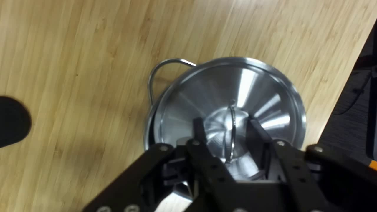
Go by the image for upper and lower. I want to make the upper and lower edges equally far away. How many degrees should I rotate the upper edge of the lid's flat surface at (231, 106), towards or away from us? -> turn it away from us by 6 deg
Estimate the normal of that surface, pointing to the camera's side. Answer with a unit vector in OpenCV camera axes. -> x=0.05, y=0.09, z=-0.99
